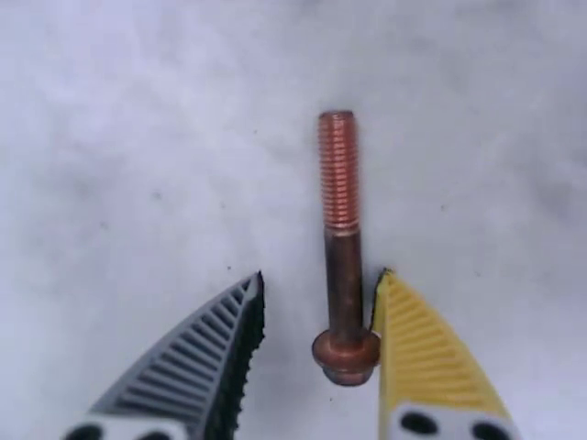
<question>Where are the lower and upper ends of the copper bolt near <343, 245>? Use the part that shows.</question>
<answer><348, 385> and <337, 111></answer>
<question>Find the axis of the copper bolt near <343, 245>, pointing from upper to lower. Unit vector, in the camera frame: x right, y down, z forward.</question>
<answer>(0.07, 0.96, 0.26)</answer>
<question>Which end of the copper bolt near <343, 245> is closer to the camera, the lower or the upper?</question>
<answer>upper</answer>
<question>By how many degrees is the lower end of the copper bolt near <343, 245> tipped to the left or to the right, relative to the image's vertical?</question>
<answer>2 degrees right</answer>
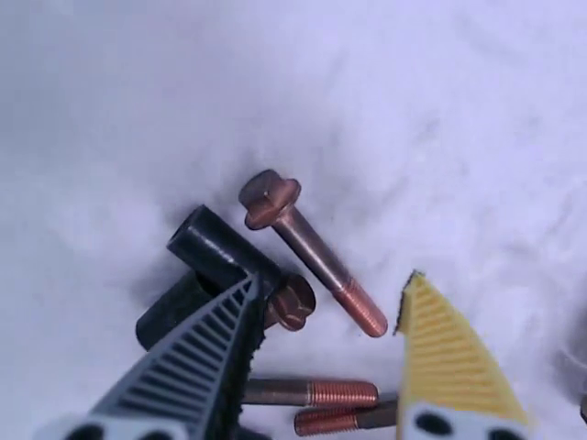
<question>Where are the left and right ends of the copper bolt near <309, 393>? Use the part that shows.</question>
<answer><243, 391> and <377, 396></answer>
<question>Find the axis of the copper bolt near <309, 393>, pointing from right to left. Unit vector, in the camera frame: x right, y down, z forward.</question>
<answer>(-1.00, -0.05, -0.04)</answer>
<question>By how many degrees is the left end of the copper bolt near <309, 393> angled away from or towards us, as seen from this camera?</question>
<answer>6 degrees towards</answer>
